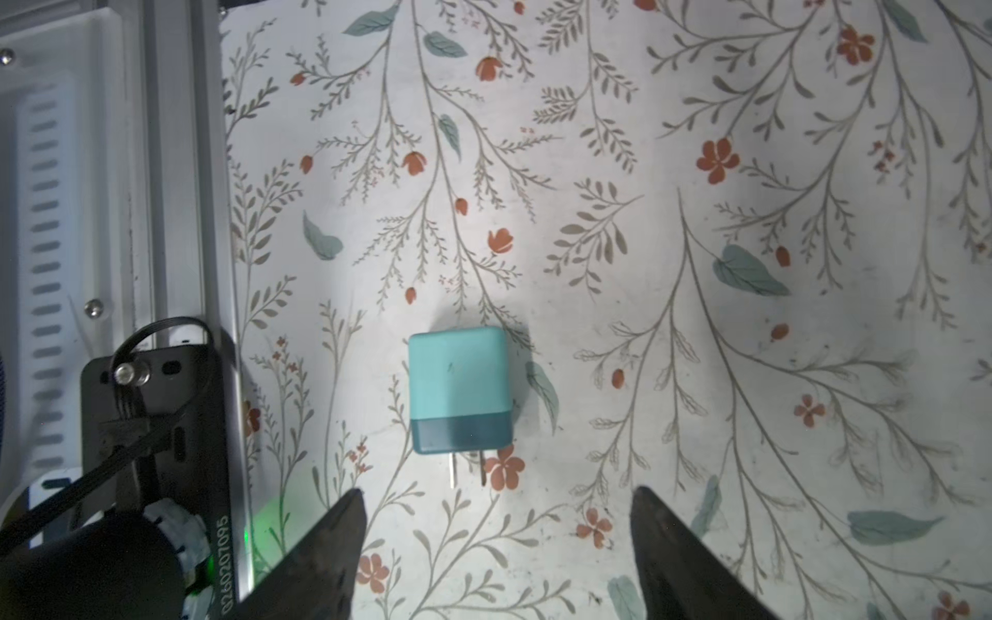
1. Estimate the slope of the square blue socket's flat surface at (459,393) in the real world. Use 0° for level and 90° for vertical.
2°
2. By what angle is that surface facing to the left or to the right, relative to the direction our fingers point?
to the left by 6°
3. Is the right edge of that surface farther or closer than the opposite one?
closer
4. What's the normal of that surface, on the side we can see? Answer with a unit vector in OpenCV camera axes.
(-0.08, -0.10, -0.99)
